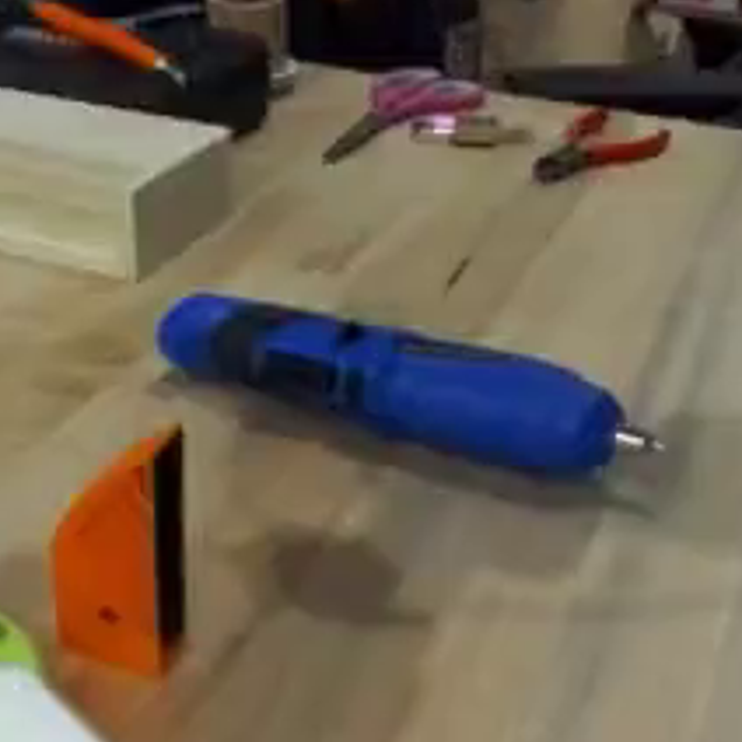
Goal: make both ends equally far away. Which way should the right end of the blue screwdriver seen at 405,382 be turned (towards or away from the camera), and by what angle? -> turn it away from the camera by 21 deg
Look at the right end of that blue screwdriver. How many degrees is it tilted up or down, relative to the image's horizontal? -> down by 15 deg
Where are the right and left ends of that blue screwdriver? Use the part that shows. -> 659,449 and 161,318
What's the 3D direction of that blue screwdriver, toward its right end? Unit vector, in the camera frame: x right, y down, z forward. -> [0.90, 0.24, -0.37]
